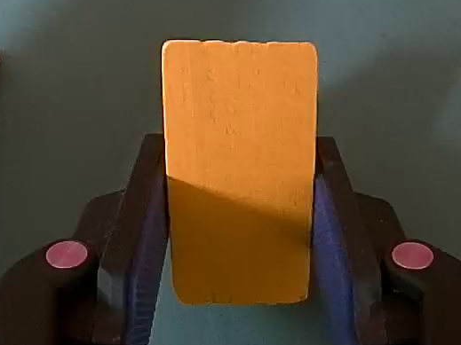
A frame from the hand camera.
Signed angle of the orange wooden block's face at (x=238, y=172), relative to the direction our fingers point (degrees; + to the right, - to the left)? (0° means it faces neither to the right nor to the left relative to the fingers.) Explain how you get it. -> Normal (right, down, forward): x=0.00, y=0.37, z=-0.93
Fingers: x=0.00, y=-0.53, z=0.85
Result: 0
